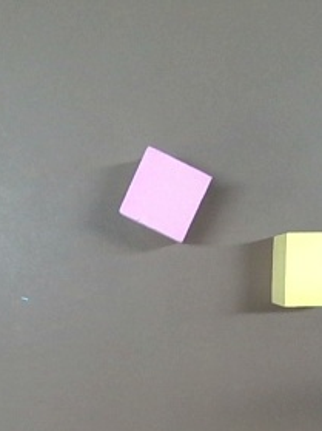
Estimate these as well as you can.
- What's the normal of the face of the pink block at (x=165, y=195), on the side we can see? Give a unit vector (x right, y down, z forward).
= (0.02, -0.07, -1.00)
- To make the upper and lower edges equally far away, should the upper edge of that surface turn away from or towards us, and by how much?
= Turn it 6° towards us
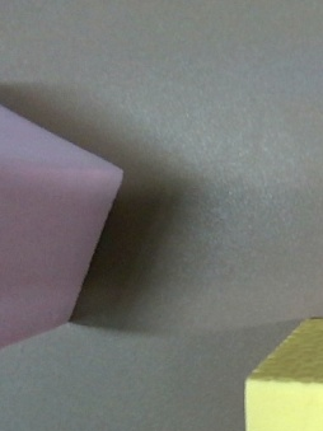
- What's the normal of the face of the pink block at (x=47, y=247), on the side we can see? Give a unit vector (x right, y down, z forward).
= (0.83, 0.43, -0.35)
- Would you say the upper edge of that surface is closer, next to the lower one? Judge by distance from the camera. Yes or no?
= Yes
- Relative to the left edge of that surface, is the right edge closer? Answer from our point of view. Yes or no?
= No
